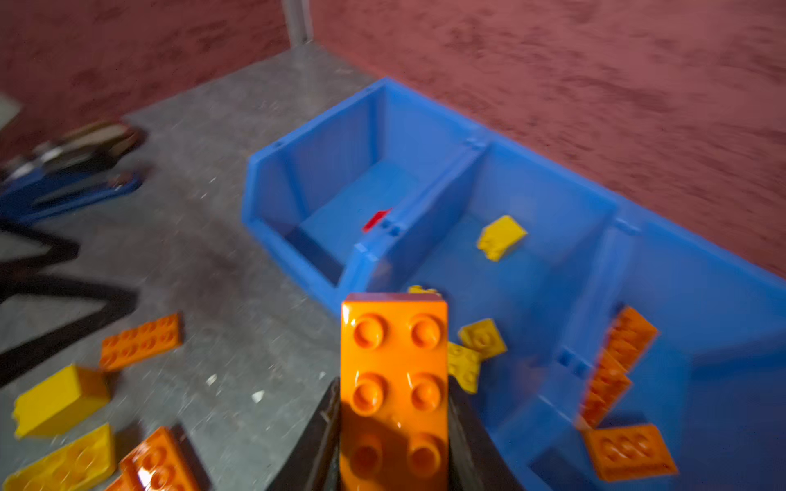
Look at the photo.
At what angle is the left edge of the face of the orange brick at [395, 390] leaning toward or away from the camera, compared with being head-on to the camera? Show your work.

Normal (right, down, forward): (0.04, -0.08, -1.00)
Result: Toward the camera by 3 deg

